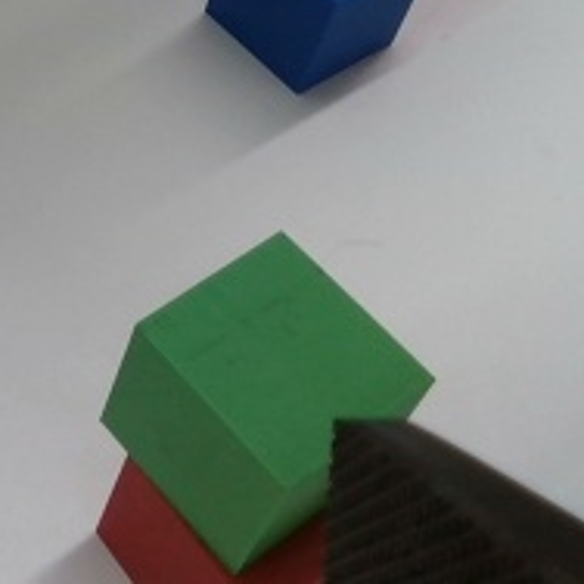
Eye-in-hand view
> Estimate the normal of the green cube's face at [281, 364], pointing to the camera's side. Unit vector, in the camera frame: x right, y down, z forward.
x=0.24, y=-0.47, z=-0.85
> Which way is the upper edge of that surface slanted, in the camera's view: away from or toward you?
away
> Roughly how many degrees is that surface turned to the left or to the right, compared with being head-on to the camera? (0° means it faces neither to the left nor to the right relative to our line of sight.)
15° right
